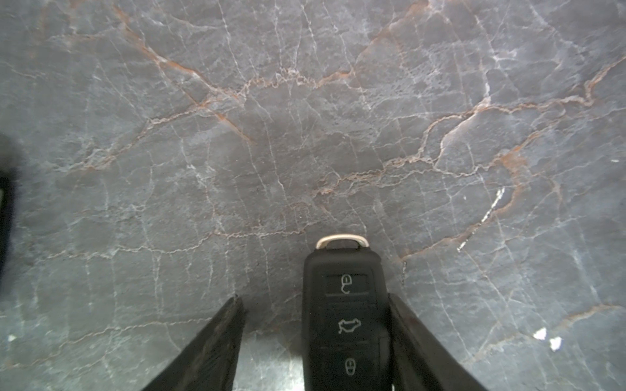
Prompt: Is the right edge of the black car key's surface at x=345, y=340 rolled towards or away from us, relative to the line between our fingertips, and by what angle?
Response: Towards us by 2°.

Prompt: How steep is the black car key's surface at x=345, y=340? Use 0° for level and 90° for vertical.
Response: 8°.

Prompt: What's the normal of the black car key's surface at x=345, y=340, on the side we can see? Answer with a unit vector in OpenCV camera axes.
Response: x=-0.04, y=-0.17, z=-0.98

